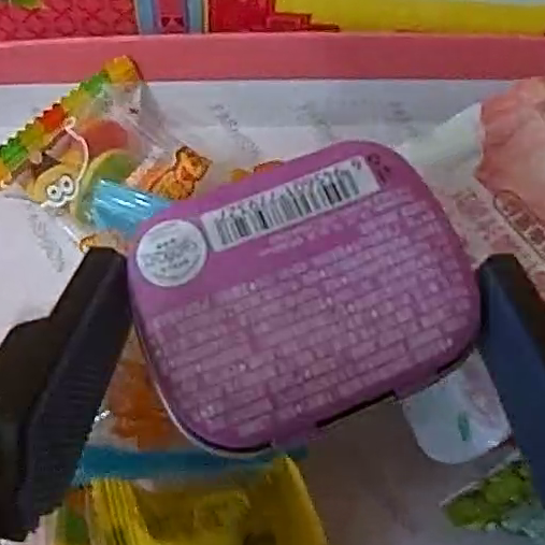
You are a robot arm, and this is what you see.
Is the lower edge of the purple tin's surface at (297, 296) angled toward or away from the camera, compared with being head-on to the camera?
toward
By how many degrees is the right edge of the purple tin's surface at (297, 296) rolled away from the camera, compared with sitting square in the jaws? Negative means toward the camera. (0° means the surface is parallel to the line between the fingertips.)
-3
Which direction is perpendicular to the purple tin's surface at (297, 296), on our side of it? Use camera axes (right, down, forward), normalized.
[-0.07, -0.30, -0.95]
